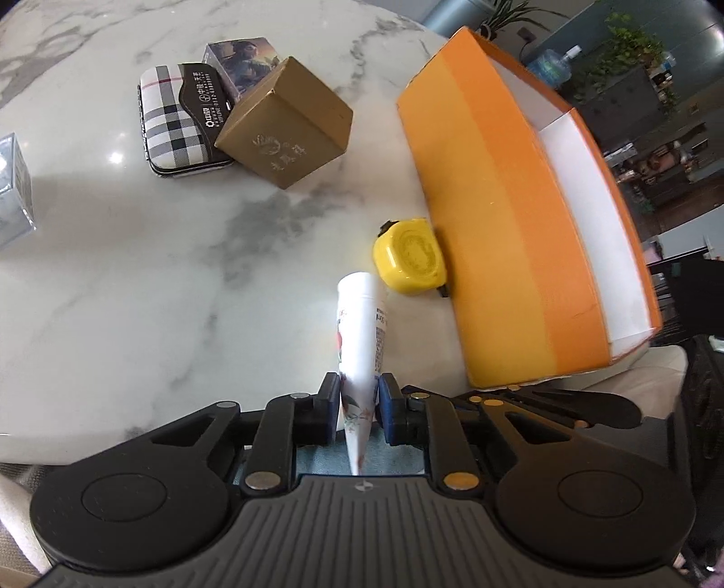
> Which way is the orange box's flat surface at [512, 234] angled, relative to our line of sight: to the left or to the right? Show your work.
Normal (right, down, forward): [-0.88, 0.01, -0.48]
Result: Left
